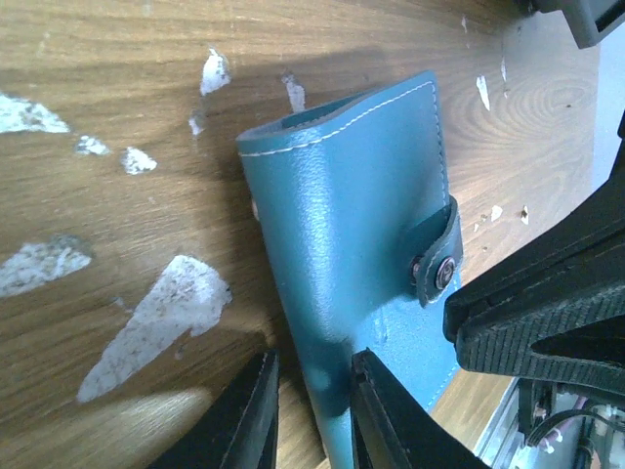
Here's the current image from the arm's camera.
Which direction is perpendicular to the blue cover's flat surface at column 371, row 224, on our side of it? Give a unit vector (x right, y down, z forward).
(0.76, 0.11, -0.63)
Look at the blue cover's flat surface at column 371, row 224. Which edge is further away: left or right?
right
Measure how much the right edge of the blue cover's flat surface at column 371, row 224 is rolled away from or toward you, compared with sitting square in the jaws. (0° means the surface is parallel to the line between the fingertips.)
50° away
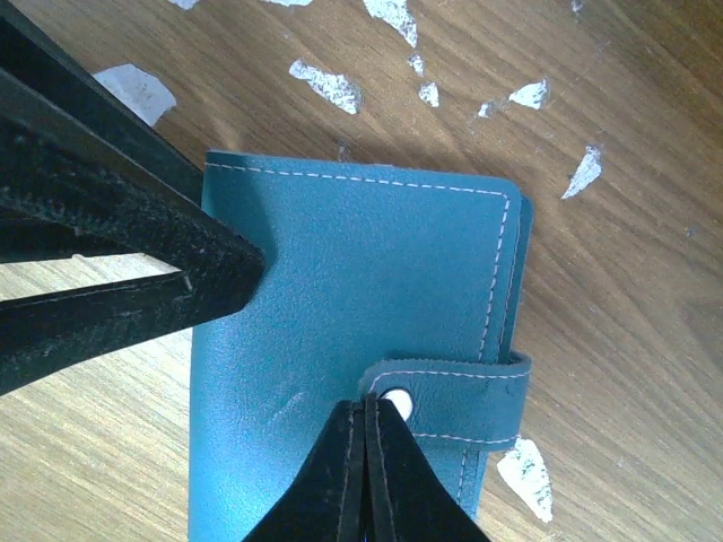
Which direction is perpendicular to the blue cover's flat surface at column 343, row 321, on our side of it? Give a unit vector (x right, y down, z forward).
(0.01, 0.18, -0.98)
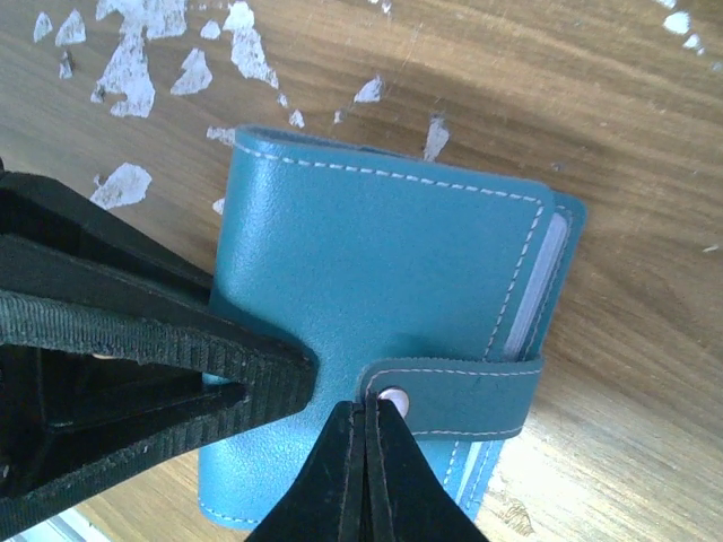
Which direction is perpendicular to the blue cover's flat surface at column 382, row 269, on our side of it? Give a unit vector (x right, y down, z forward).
(-0.01, 0.35, -0.94)
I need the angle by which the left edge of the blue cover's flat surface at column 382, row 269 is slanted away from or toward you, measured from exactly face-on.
2° toward
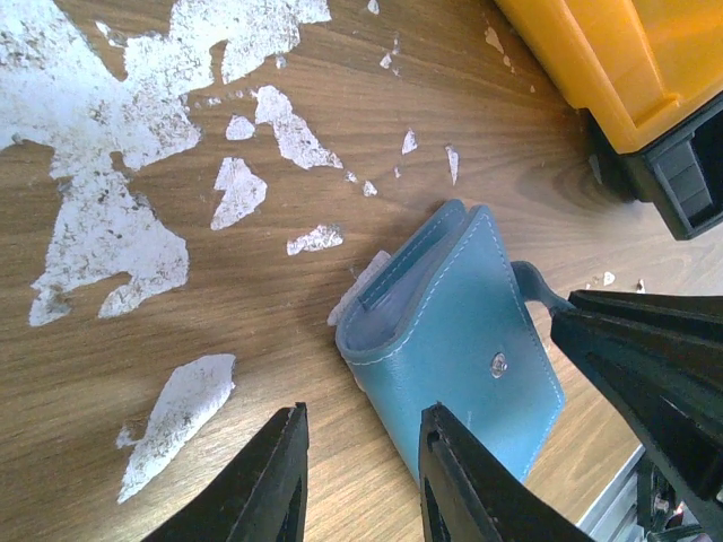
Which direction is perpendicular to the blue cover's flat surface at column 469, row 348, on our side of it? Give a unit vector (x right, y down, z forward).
(0.68, 0.07, -0.73)
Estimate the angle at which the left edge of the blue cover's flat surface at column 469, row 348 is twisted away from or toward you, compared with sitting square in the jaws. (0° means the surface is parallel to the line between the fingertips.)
43° toward
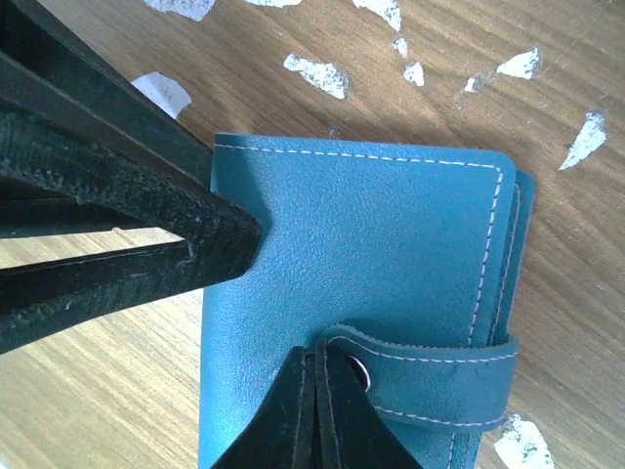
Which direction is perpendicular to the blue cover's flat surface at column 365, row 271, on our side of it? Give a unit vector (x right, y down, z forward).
(-0.21, 0.16, -0.96)
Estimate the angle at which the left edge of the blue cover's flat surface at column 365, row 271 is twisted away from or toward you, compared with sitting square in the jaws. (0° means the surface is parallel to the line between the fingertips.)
11° away
